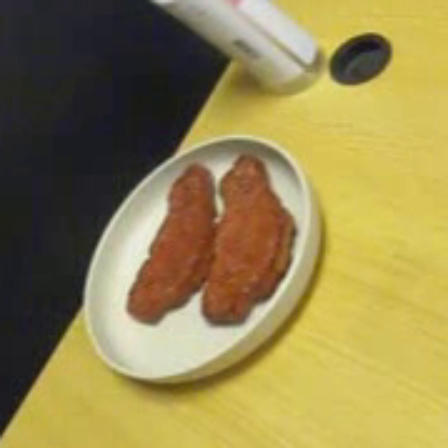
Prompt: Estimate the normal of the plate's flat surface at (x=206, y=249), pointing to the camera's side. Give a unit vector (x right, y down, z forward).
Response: [-0.58, -0.47, -0.66]

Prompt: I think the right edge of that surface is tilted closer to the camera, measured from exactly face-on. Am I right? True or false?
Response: True

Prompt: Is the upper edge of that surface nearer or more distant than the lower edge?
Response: More distant

